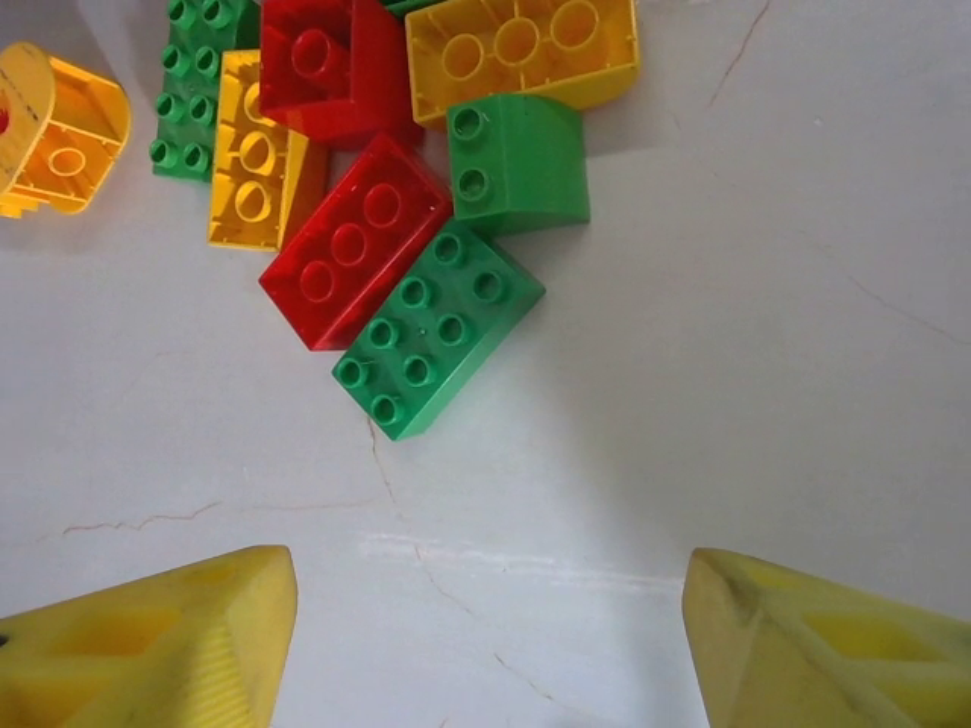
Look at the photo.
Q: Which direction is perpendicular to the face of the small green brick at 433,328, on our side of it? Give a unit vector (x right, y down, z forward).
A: x=-0.35, y=0.05, z=-0.94
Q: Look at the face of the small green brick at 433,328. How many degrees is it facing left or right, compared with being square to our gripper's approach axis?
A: Left by 22°.
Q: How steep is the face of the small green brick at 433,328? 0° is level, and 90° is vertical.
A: 1°.
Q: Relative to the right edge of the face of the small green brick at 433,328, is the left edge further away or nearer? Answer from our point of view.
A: Further away.
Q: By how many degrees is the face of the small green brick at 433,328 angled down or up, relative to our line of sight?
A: 0°.
